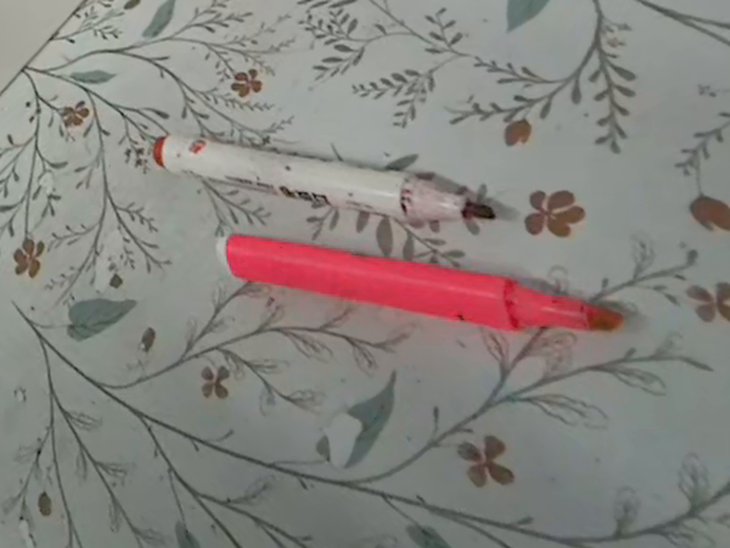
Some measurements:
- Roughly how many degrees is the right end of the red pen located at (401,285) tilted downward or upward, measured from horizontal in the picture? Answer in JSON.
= {"direction": "down", "degrees": 10}
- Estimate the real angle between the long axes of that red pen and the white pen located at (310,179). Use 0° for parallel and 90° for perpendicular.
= 5 deg.
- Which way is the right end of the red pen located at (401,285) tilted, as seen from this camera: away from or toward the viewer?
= Toward.
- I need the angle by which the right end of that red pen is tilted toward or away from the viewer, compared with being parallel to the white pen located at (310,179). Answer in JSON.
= {"direction": "away", "degrees": 1}
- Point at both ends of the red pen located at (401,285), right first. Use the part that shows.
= (621,325) and (218,252)
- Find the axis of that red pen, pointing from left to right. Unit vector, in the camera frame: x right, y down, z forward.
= x=0.90, y=0.06, z=-0.43
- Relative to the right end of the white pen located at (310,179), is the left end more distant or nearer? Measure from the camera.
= More distant.
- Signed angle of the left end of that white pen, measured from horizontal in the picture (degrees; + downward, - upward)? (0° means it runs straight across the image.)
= -11
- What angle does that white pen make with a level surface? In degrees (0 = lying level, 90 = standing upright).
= 2 deg.
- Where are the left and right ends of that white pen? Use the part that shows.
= (153,148) and (494,214)
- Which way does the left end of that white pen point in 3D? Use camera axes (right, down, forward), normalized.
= x=-0.88, y=-0.14, z=0.45
